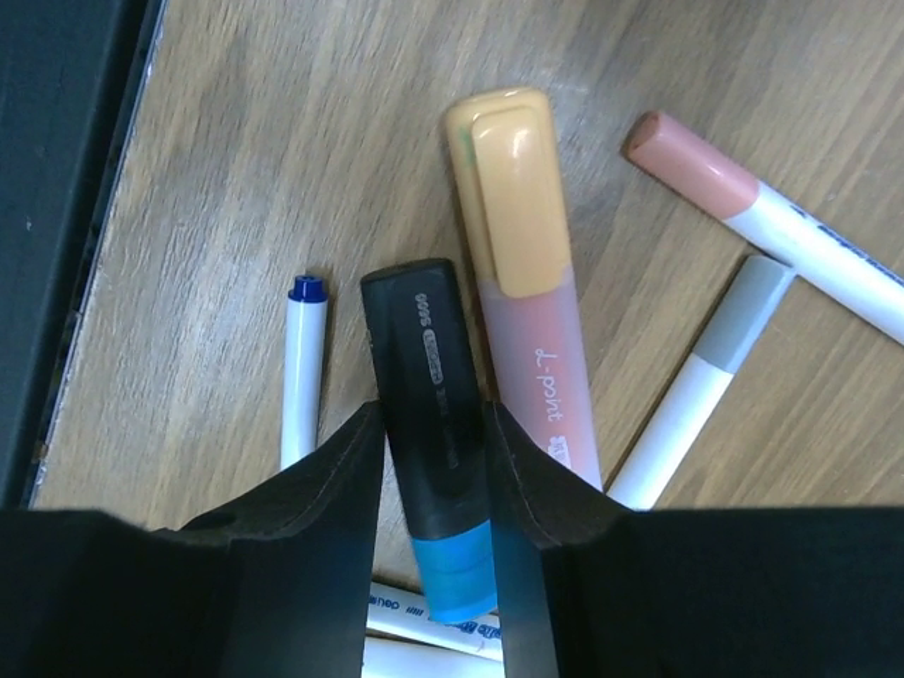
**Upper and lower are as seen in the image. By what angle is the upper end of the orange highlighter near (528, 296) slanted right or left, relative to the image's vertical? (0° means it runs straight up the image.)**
11° left.

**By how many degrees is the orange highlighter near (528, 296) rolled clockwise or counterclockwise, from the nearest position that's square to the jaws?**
15° counterclockwise.

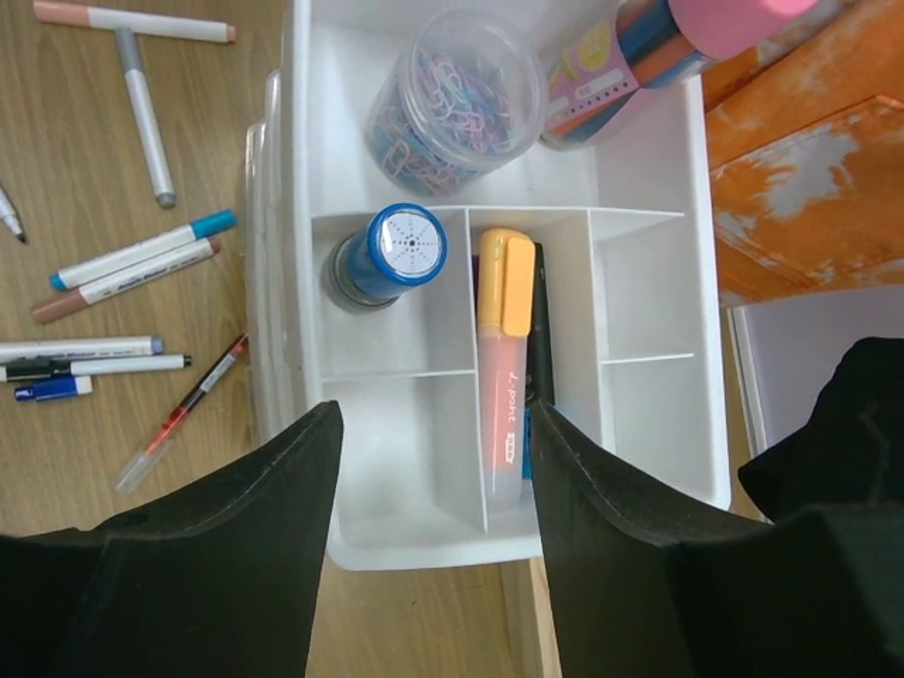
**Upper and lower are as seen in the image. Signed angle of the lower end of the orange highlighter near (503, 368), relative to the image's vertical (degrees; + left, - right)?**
1

